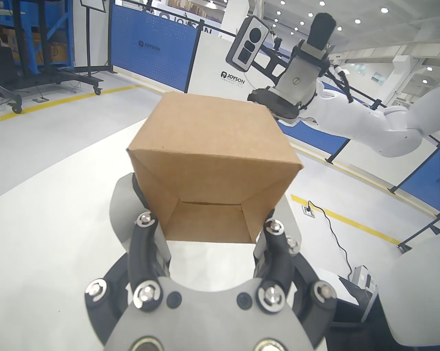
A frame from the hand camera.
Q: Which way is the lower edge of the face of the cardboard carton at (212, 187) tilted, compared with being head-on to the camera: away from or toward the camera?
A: Away.
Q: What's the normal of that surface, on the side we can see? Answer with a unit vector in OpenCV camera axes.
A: (0.01, 0.68, -0.73)
